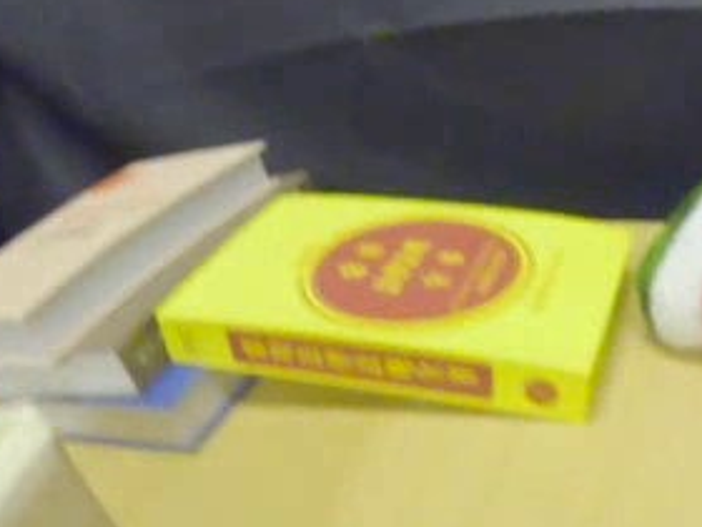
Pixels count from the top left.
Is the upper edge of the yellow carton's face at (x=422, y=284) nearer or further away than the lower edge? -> further away
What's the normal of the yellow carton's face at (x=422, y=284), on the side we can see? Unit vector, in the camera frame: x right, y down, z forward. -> (-0.12, -0.86, -0.50)
